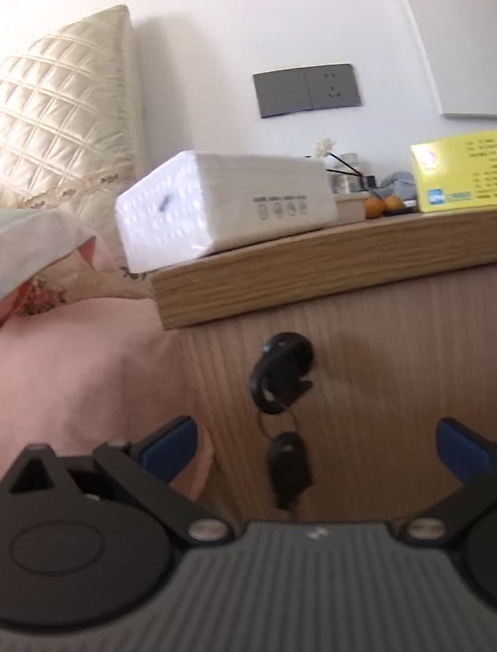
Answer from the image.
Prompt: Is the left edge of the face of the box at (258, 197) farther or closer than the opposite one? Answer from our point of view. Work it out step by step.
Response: Normal (right, down, forward): [0.72, -0.05, -0.69]
Result: closer

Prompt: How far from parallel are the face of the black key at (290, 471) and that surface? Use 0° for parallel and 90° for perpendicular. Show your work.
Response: Normal (right, down, forward): [0.62, -0.13, -0.78]
Other normal: [0.72, -0.05, -0.69]
Result: 9 degrees

